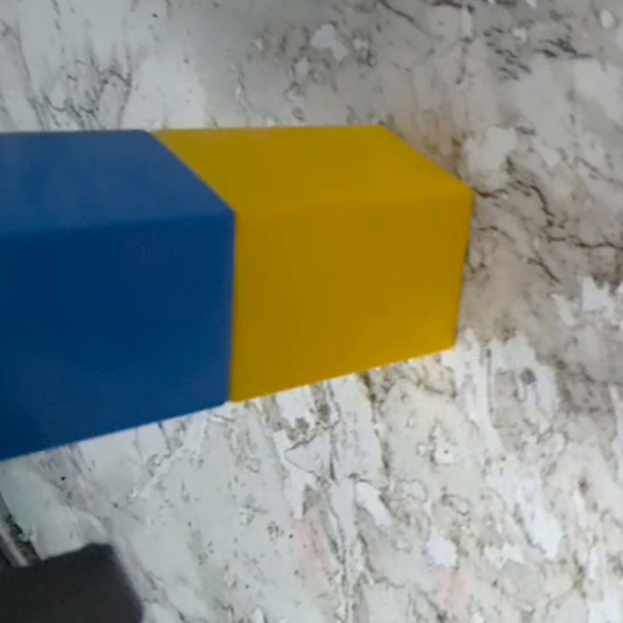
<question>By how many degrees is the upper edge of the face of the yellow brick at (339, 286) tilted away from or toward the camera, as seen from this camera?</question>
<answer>29 degrees toward</answer>
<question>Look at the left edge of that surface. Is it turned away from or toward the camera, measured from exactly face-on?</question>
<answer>toward</answer>
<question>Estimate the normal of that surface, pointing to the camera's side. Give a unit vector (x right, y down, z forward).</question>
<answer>x=0.44, y=0.45, z=-0.78</answer>
